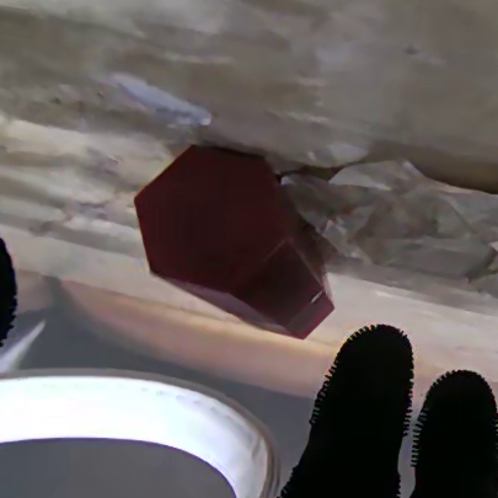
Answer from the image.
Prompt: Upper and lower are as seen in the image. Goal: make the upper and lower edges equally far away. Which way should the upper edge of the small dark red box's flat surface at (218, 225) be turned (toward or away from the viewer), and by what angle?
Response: turn it toward the viewer by 15°

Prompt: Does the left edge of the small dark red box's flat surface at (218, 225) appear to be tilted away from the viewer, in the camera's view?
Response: yes

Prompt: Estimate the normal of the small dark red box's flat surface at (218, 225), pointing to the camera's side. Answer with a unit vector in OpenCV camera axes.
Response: (-0.31, -0.22, -0.93)

